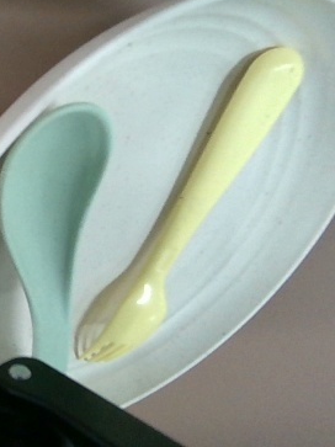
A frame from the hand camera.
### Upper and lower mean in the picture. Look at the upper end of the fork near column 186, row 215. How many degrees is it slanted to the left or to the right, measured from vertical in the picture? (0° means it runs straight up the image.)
Right by 32°

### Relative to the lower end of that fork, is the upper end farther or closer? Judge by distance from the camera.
Closer

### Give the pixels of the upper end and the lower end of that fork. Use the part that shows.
column 288, row 48 and column 91, row 367

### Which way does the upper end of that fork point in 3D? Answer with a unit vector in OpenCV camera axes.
[0.47, -0.83, -0.31]

